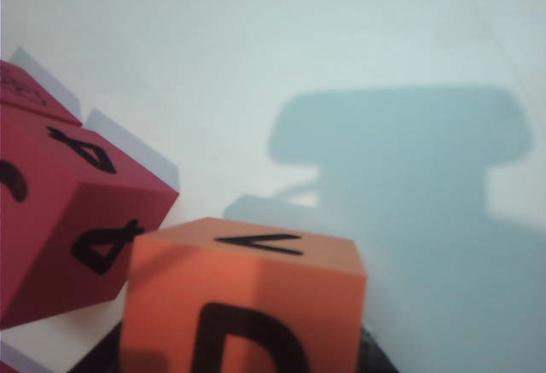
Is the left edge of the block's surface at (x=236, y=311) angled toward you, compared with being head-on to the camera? Nope.
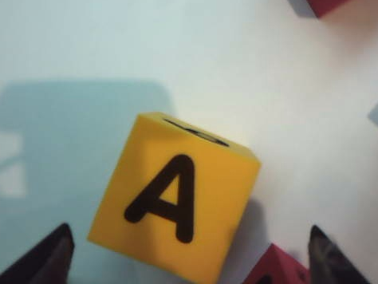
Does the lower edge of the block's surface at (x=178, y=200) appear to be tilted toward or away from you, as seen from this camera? Away.
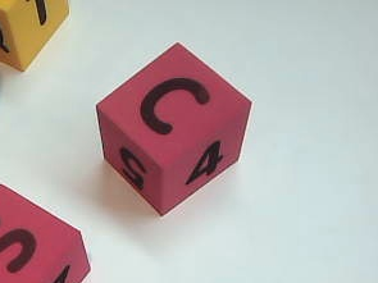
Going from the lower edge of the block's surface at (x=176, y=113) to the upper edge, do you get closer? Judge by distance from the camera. Nope.
